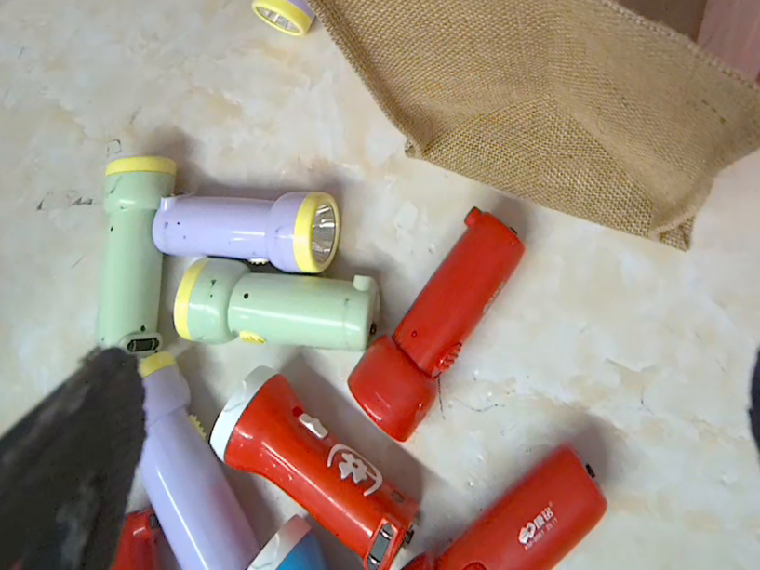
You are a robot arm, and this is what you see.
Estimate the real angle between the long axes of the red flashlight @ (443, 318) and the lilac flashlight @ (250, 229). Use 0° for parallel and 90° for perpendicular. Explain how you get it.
Ends: upper (506, 225); lower (373, 421)
Axis, lower to upper (right, down, forward): x=0.63, y=-0.77, z=-0.03
Other ends: right (339, 237); left (153, 221)
Other axis, left to right: x=0.92, y=0.11, z=-0.38
Result: 59 degrees
